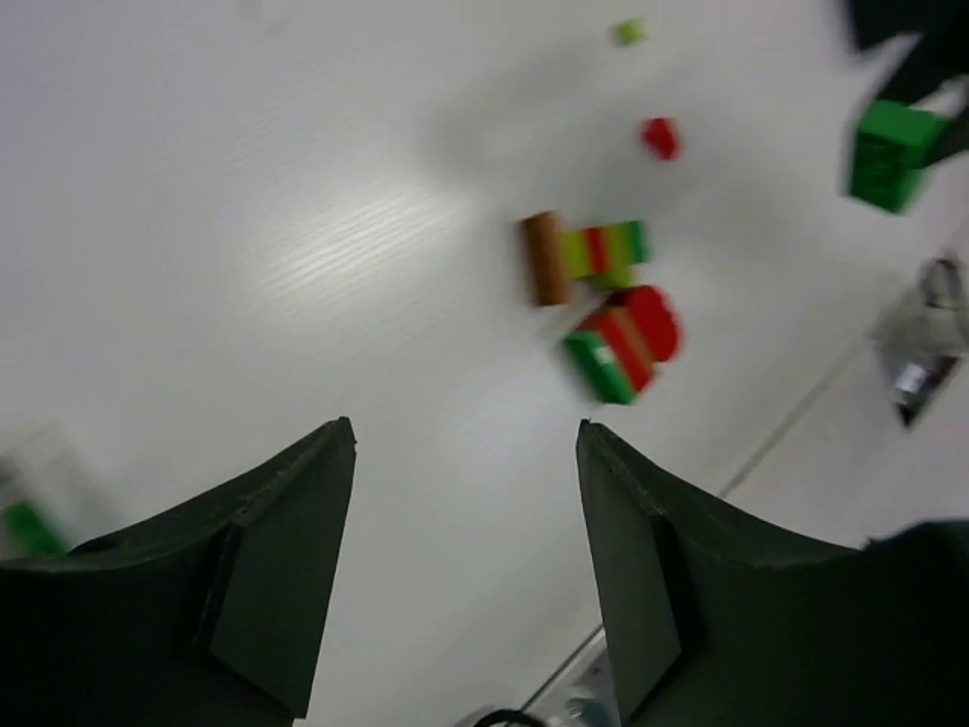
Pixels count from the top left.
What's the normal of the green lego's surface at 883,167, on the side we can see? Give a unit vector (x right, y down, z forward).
(-0.68, 0.71, -0.19)
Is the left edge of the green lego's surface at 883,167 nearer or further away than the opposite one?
Further away.
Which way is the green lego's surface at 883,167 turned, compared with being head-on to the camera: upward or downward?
Downward.
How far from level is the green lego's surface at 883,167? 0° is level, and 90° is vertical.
82 degrees.
